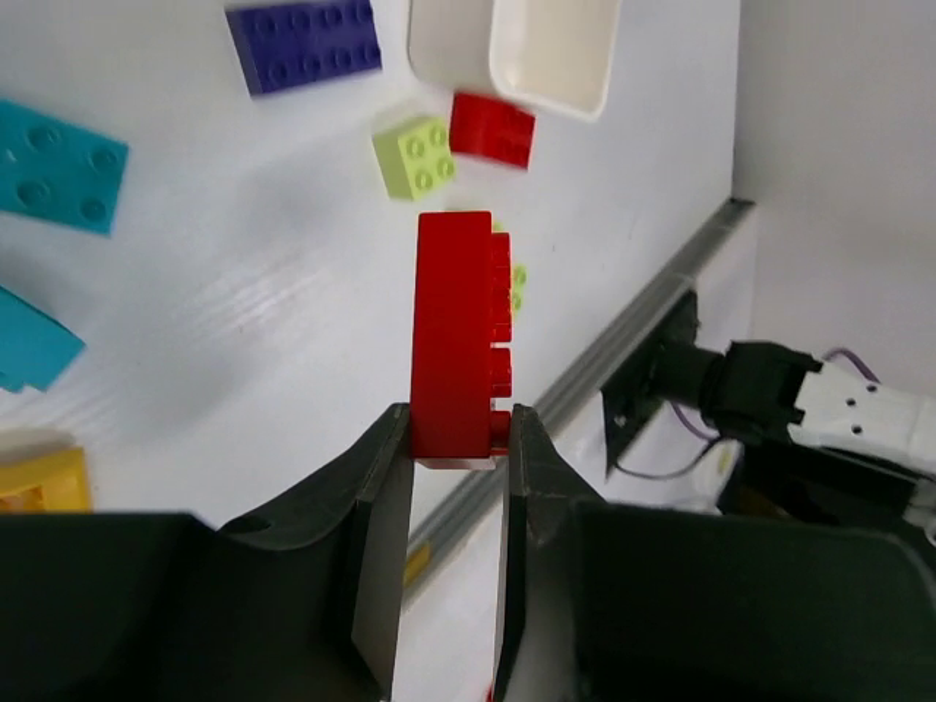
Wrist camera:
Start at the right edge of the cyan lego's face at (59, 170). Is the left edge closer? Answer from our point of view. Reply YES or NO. YES
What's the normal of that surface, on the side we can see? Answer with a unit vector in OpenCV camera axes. (0.77, 0.25, -0.59)
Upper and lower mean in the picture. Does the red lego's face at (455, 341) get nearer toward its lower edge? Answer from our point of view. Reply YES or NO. YES
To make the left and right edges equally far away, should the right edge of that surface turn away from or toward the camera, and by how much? Turn it away from the camera by 6 degrees
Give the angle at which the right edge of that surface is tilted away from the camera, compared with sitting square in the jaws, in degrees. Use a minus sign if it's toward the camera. -4
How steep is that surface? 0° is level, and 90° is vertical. 61 degrees
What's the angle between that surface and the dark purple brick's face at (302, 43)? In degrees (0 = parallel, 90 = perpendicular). 60 degrees
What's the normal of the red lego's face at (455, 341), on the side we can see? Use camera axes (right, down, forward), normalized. (-0.08, -0.24, -0.97)
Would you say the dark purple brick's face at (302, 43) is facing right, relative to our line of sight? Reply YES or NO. YES
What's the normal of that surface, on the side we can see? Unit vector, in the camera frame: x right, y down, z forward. (0.73, 0.27, -0.63)
